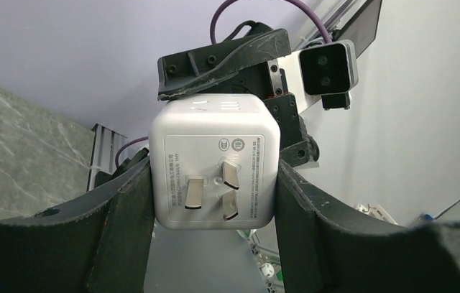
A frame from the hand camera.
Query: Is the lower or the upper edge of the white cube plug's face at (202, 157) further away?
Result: Lower
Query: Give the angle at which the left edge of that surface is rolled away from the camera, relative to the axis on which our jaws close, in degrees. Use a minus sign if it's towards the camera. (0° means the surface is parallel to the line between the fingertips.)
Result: -4
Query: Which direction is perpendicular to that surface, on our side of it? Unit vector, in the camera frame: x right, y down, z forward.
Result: x=0.06, y=0.34, z=-0.94
